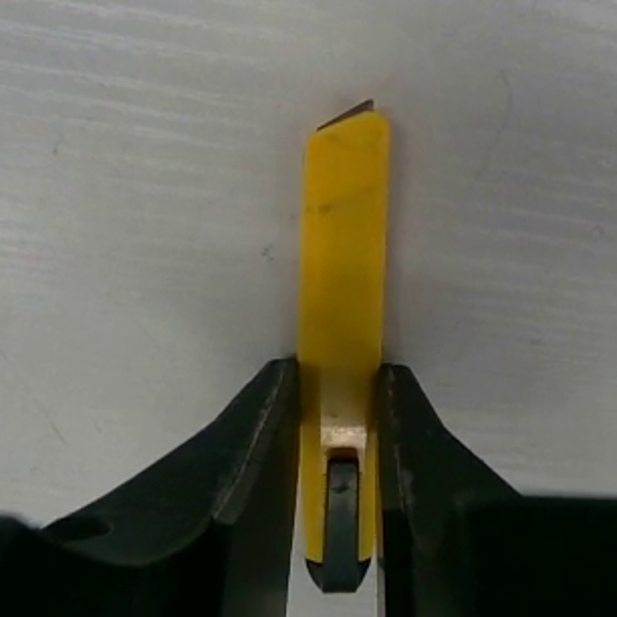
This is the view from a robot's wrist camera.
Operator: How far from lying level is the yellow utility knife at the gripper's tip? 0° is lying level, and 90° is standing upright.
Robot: 4°
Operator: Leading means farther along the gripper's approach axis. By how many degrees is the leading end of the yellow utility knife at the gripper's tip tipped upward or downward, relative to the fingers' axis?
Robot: 61° upward
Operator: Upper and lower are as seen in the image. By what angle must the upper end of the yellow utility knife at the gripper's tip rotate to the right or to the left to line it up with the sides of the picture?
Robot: Turn it 2° to the left
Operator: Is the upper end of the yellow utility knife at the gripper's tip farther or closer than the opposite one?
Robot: Closer
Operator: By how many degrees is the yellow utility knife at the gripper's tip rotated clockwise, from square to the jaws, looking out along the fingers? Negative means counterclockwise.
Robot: 3
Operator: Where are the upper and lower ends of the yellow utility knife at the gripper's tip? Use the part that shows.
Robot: (348, 100) and (332, 591)
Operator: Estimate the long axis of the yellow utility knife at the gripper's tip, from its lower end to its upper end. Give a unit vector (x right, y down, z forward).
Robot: x=0.02, y=-0.92, z=-0.39
